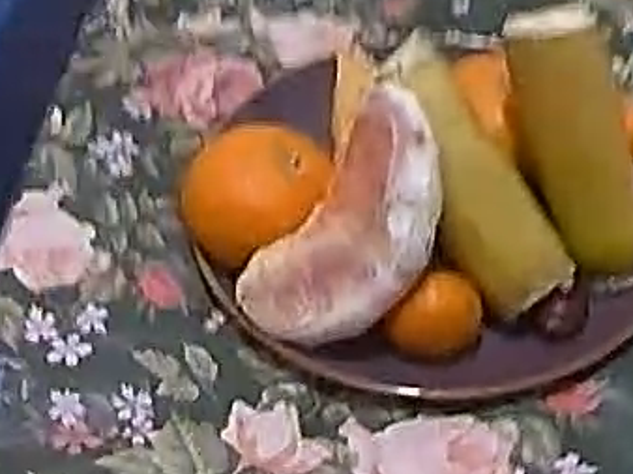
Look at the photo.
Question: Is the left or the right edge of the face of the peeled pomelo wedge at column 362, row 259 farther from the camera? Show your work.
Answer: Normal (right, down, forward): (-0.38, -0.02, -0.92)
Result: the left edge

